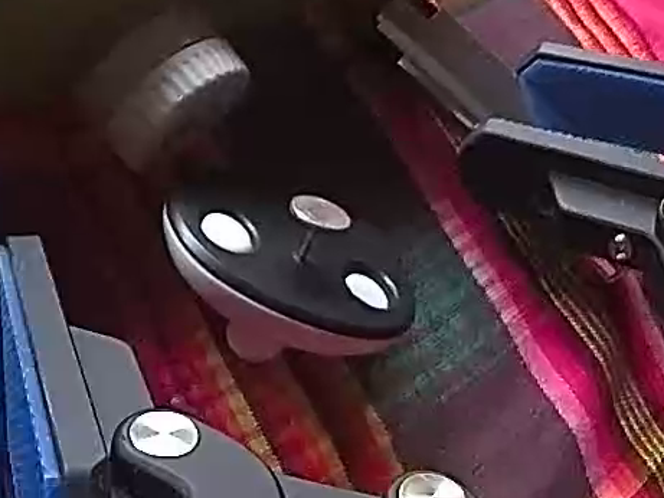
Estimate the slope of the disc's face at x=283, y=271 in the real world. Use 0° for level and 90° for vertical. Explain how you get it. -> Normal (right, down, forward): [0.45, -0.68, -0.58]
Up: [0.42, -0.43, -0.80]
Result: 19°
